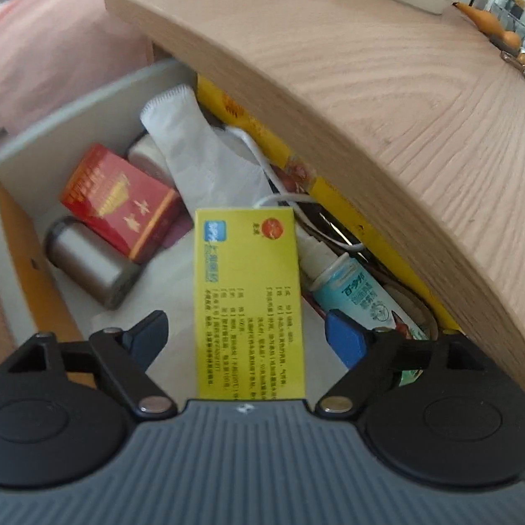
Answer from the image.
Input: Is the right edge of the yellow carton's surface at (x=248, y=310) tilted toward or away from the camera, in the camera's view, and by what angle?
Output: away by 2°
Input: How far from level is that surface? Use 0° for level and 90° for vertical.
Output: 9°
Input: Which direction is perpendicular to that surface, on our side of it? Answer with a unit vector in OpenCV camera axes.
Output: [0.07, -0.23, -0.97]
